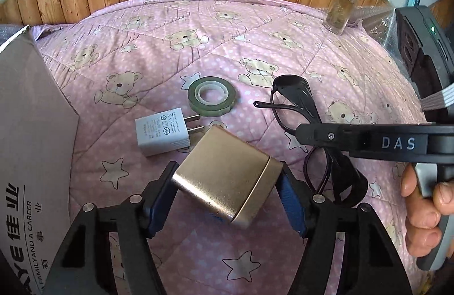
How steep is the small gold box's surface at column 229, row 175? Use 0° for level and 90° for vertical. 5 degrees
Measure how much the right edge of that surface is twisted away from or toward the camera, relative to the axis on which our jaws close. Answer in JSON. {"direction": "away", "degrees": 4}
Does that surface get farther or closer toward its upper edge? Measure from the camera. farther
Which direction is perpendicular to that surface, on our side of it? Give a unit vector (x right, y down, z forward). [0.08, -0.36, -0.93]
